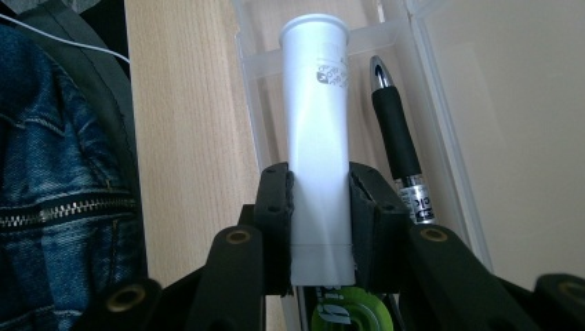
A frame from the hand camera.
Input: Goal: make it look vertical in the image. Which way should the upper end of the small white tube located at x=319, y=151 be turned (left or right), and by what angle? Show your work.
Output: Ends: upper x=314, y=14; lower x=324, y=285
Result: Turn it right by 2 degrees.
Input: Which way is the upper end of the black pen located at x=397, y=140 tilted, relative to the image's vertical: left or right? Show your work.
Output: Ends: upper x=373, y=57; lower x=422, y=225
Result: Left.
